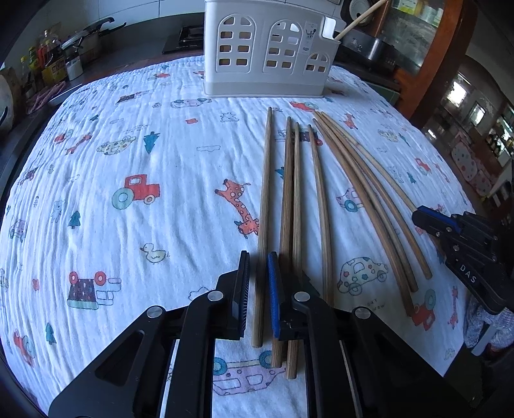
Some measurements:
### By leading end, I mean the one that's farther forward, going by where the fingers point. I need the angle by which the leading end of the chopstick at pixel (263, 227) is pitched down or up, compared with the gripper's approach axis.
43 degrees up

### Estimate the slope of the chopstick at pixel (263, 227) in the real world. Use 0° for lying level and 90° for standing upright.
1 degree

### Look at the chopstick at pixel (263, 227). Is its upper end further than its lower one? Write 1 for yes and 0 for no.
1

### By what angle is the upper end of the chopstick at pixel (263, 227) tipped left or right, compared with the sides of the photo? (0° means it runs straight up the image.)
3 degrees right

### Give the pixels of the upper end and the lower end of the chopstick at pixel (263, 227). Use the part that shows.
(269, 107) and (256, 347)

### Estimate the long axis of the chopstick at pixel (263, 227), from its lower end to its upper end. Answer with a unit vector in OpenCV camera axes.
x=0.06, y=-0.85, z=0.52

